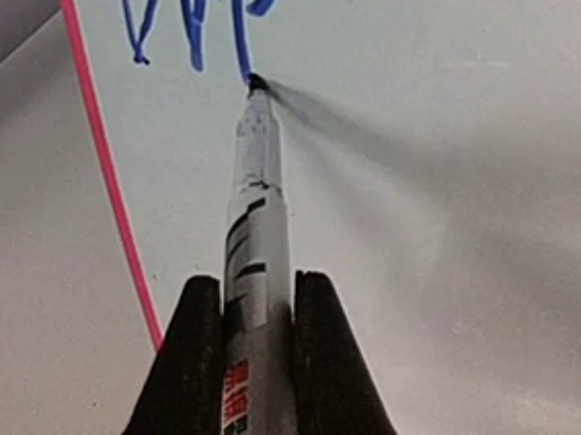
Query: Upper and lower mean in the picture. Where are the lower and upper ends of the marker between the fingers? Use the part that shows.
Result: (256, 434) and (259, 74)
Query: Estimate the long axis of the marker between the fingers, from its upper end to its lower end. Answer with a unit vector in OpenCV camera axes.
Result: [0.03, 0.63, -0.78]
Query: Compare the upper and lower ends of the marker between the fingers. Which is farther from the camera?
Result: The upper end
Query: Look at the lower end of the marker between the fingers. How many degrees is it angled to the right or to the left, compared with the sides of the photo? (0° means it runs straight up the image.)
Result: 0 deg
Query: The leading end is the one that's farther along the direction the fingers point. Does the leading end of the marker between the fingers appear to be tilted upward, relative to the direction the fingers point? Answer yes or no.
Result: No
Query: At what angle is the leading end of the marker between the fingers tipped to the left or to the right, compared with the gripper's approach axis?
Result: 0 deg
